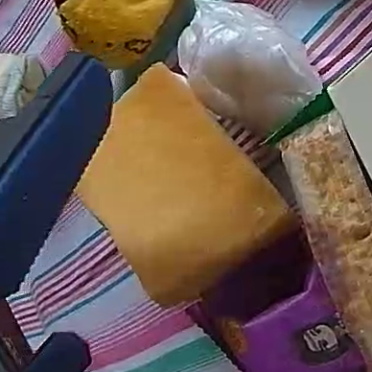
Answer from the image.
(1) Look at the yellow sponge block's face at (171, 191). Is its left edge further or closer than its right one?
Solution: Further
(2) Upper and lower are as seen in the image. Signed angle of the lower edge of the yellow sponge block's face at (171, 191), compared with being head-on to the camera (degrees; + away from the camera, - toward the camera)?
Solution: -9
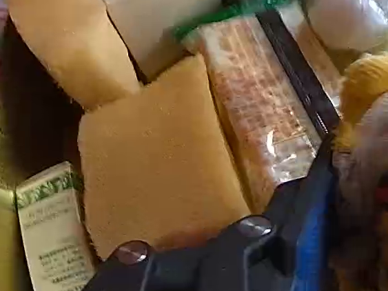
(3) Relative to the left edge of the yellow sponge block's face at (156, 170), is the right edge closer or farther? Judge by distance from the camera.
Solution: Closer
